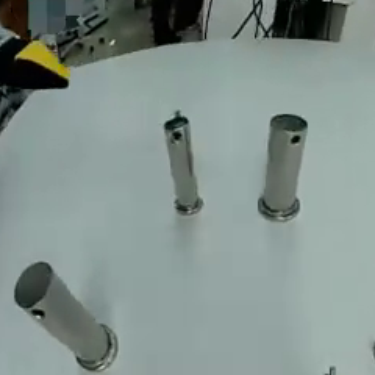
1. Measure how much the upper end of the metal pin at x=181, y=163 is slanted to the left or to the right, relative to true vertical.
0°
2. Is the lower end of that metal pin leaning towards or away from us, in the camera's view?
Away
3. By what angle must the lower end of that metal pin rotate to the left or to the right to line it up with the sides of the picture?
Turn it 9° left
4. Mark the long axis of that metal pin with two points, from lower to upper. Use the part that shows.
x=190, y=215 and x=174, y=112
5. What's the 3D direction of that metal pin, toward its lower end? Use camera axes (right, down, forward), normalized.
(0.14, 0.75, 0.65)
